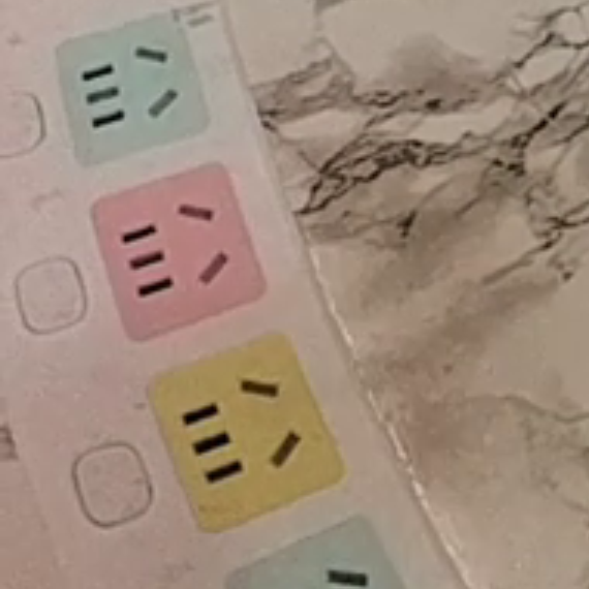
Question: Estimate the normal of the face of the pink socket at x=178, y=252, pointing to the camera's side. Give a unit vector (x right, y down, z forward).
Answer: [-0.05, -0.35, -0.94]

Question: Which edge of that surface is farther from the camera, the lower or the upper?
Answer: Upper.

